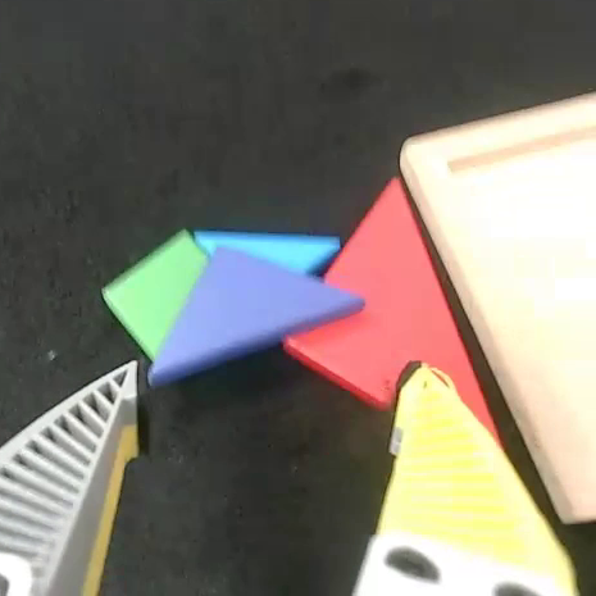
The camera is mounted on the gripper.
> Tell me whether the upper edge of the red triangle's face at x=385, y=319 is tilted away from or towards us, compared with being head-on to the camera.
away
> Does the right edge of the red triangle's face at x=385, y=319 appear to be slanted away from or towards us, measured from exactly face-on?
away
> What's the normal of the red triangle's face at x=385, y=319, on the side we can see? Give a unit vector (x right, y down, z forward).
x=0.13, y=-0.49, z=-0.86
